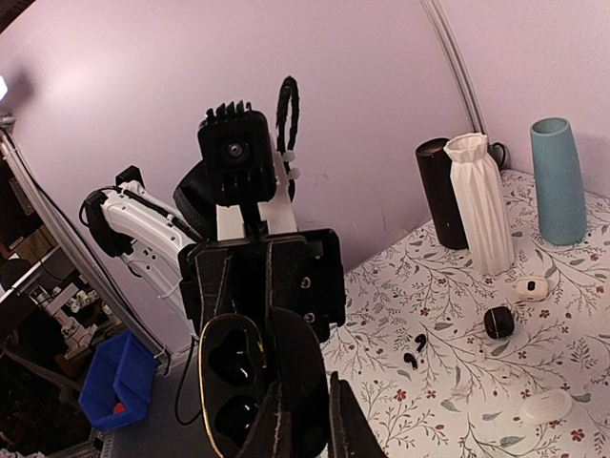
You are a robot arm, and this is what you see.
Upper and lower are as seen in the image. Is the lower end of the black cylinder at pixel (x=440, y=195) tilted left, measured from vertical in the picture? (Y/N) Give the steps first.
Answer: Ends: lower (x=452, y=251); upper (x=425, y=141)
Result: N
